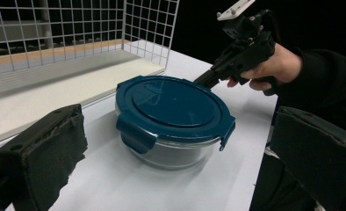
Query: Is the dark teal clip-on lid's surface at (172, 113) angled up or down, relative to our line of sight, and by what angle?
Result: up by 55 deg
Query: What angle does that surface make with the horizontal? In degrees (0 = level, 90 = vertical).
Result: 2 deg
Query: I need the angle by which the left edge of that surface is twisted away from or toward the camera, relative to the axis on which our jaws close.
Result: toward the camera by 10 deg
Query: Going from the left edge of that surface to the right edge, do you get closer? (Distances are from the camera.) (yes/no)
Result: no
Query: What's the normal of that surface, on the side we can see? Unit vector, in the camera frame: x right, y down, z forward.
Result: (0.21, -0.83, -0.52)
